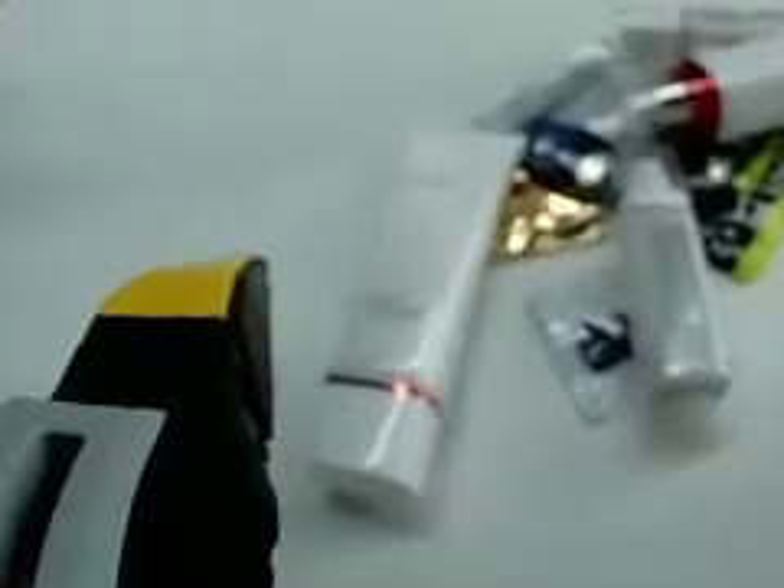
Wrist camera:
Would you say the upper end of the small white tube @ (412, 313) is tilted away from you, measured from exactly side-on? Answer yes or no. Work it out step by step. Ends: upper (468, 119); lower (364, 505)
Axis, lower to upper (right, down, forward): x=0.25, y=-0.76, z=0.60
Result: Yes
